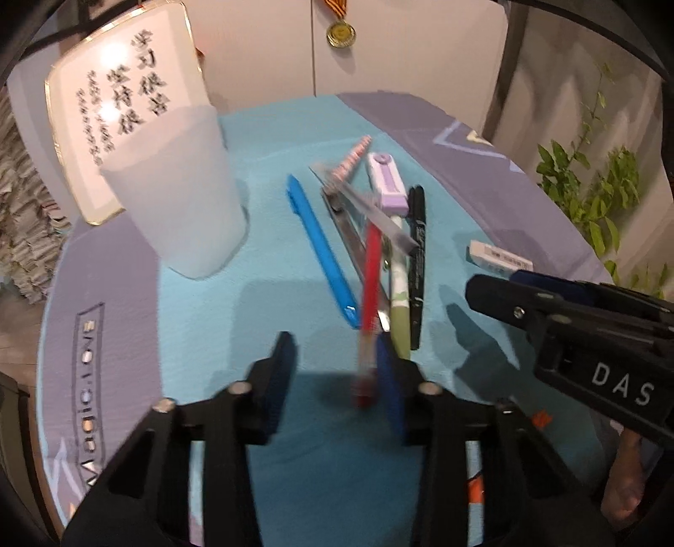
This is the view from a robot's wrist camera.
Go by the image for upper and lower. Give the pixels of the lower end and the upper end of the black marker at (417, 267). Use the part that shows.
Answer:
(413, 349) and (416, 185)
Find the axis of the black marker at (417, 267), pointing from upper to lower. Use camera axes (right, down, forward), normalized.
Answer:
(-0.19, 0.83, -0.53)
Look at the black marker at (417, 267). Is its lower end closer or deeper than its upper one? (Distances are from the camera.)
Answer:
closer
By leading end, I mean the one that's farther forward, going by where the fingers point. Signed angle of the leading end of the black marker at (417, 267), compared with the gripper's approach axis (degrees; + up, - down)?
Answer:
43
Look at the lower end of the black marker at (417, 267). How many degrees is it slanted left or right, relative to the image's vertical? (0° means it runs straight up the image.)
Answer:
left by 1°
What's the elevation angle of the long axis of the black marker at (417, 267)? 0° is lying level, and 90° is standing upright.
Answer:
1°
